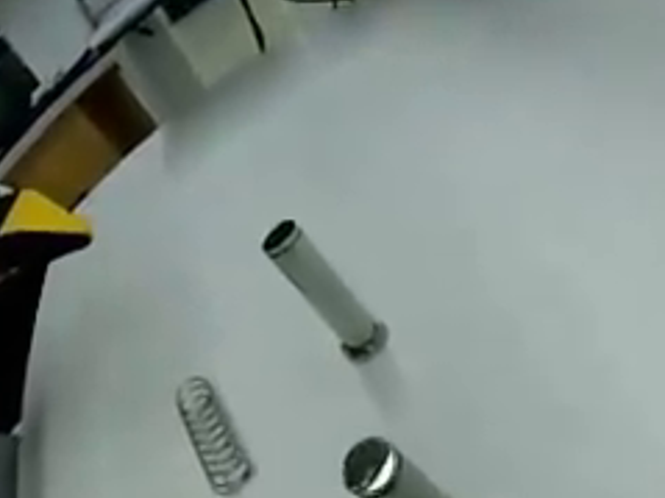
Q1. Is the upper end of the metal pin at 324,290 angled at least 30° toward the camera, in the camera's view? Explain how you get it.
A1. Ends: upper 272,227; lower 377,353
Axis, lower to upper (right, down, forward): x=-0.49, y=-0.64, z=-0.59
Result: Yes

